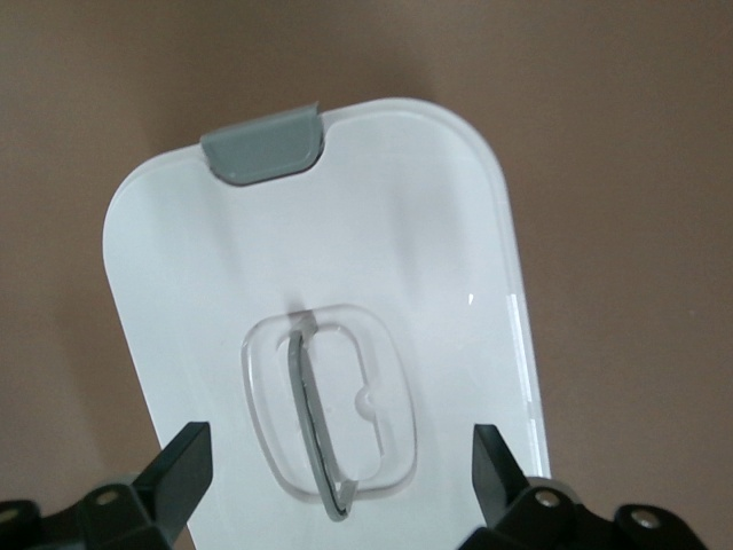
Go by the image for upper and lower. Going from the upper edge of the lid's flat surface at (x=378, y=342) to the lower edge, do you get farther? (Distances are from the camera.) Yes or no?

yes

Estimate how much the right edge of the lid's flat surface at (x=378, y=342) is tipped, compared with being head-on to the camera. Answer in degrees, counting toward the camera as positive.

6

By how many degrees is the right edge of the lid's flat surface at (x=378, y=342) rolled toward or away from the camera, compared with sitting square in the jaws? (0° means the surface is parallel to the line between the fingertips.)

toward the camera by 7°

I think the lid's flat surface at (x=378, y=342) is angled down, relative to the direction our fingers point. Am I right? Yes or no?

yes

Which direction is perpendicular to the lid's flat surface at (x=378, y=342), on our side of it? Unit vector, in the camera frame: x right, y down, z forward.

[-0.13, 0.23, -0.96]

